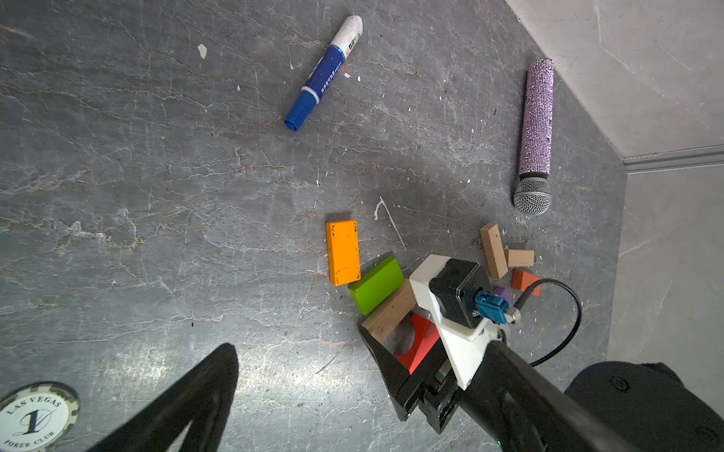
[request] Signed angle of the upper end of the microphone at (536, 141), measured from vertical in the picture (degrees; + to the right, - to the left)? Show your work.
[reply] Ends: upper (541, 58); lower (531, 215)
Result: 3
